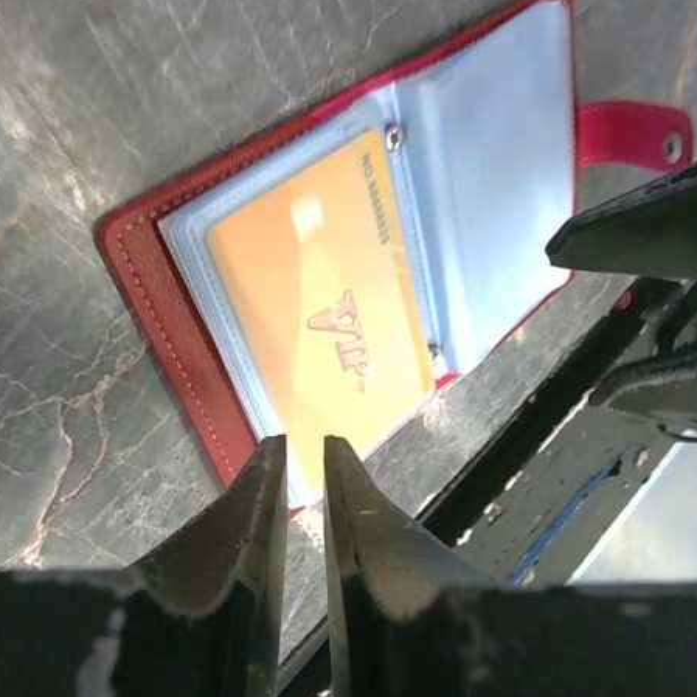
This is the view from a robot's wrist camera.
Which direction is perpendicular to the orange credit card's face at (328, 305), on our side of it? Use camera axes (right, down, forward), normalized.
(0.65, 0.31, -0.69)

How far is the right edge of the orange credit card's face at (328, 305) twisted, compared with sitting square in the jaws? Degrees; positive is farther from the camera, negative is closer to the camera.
38

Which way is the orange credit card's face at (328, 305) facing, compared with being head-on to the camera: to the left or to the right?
Right.

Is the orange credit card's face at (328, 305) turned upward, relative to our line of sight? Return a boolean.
False

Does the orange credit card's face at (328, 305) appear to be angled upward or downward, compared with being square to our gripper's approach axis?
Up.

